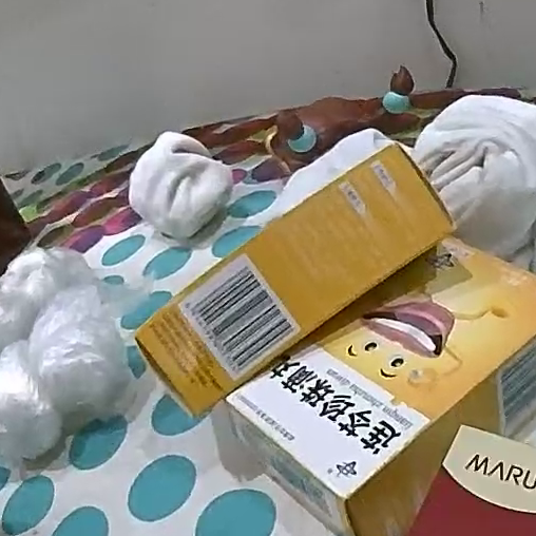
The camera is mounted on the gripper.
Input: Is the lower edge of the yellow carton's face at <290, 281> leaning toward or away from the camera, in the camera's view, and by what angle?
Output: 2° toward
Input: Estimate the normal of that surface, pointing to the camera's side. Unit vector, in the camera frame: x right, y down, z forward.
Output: [-0.05, -0.05, -1.00]
